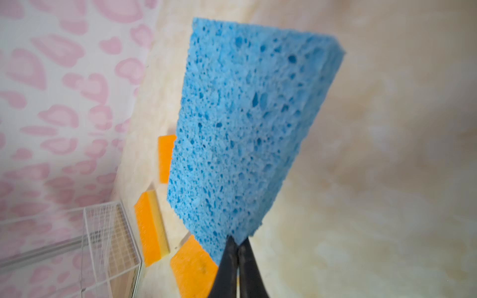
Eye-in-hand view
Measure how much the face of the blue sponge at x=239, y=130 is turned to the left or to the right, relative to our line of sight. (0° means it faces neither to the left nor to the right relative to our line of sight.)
41 degrees to the left

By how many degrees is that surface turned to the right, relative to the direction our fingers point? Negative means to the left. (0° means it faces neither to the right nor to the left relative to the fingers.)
-44

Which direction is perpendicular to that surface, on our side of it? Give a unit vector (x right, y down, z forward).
[-0.66, 0.10, -0.75]

